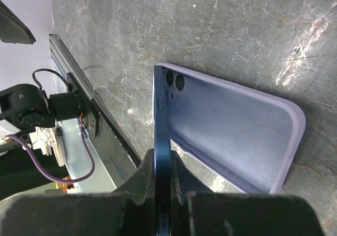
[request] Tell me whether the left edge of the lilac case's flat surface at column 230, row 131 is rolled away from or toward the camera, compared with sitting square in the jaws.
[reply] Away
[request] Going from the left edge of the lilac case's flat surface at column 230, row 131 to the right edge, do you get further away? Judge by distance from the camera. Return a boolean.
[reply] False
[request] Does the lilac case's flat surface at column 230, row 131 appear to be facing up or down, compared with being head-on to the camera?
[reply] Down
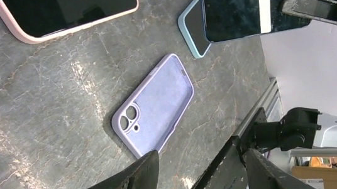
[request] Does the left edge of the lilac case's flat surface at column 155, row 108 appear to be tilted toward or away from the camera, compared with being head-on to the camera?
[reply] Toward
